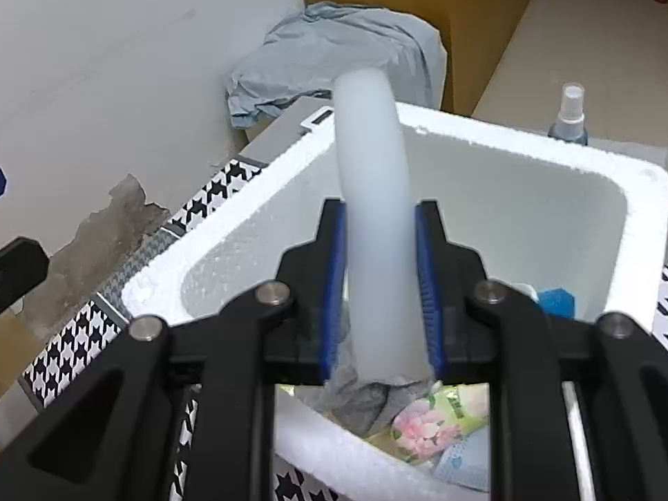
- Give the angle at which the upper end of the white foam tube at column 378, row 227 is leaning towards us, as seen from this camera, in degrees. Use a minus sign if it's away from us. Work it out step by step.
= Ends: upper column 366, row 69; lower column 391, row 384
Axis, lower to upper (right, down, forward): (-0.06, -1.00, 0.05)
Result: -6
